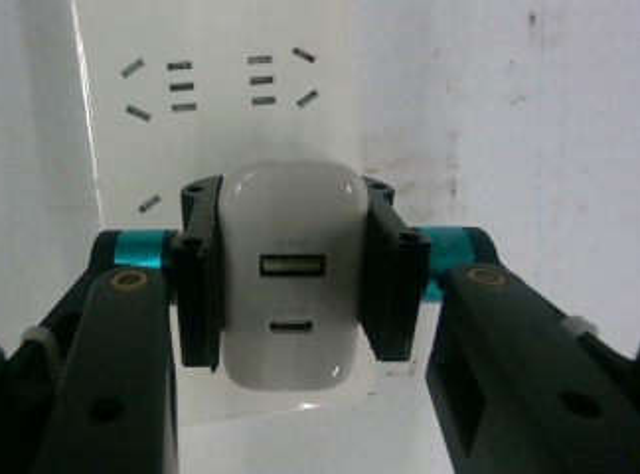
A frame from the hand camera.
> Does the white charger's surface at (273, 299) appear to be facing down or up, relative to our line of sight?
down
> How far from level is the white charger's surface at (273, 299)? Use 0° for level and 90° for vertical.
13°
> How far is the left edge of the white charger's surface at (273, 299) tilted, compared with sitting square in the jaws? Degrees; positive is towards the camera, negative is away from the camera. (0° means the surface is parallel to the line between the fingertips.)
-2
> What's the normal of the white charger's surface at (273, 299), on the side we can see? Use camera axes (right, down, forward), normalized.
(0.12, 0.28, -0.95)
